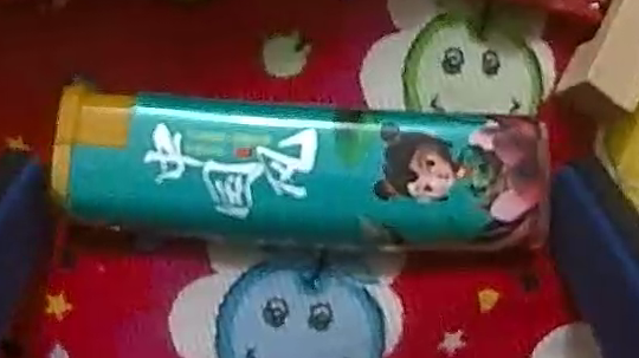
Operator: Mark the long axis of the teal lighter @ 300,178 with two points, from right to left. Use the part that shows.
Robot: 548,184 and 52,156
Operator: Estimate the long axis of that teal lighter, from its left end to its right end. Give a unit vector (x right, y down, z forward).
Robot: x=1.00, y=0.05, z=0.02
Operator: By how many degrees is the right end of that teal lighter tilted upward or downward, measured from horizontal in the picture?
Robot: 3 deg downward
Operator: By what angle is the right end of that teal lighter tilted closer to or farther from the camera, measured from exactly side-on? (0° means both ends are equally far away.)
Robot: 0 deg
